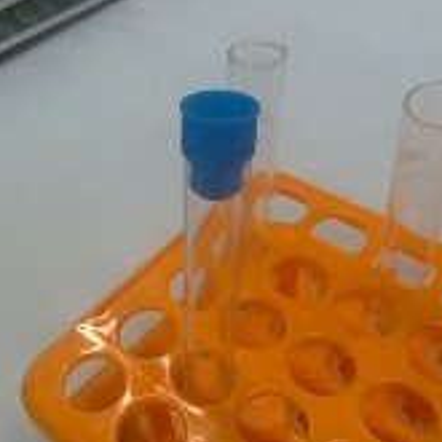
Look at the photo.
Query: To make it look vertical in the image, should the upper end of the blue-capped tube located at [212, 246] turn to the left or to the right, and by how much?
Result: turn it 3° to the left
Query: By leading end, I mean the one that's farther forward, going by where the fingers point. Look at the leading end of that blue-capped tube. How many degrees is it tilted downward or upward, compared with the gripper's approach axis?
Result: 70° downward
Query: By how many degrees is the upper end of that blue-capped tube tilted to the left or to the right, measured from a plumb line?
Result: 6° to the right
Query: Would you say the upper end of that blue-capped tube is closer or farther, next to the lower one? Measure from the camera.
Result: closer
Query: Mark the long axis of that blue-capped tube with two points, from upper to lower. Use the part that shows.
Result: [220, 91] and [204, 404]
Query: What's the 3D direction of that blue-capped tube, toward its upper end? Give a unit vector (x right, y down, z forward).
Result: [0.05, -0.79, -0.61]
